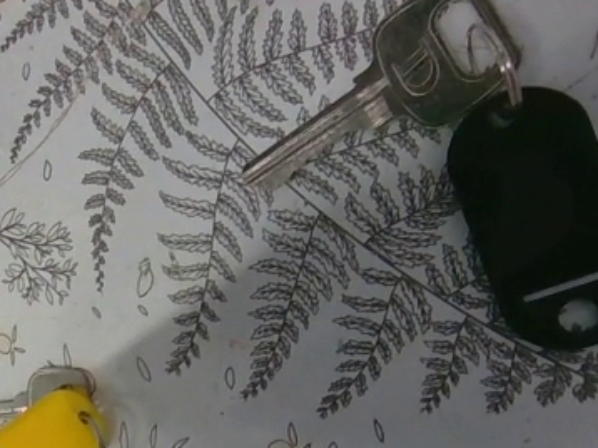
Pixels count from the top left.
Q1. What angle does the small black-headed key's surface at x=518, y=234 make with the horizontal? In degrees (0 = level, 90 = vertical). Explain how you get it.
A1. Normal (right, down, forward): (-0.24, 0.02, -0.97)
Up: (-0.21, -0.01, -0.98)
Result: 3°.

